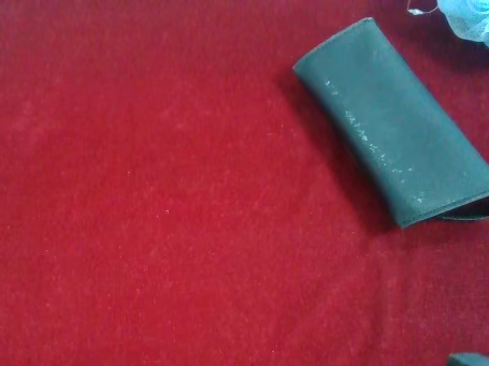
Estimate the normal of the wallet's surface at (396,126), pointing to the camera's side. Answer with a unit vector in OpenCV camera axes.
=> x=-0.12, y=-0.57, z=-0.82
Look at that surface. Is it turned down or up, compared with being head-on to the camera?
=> up
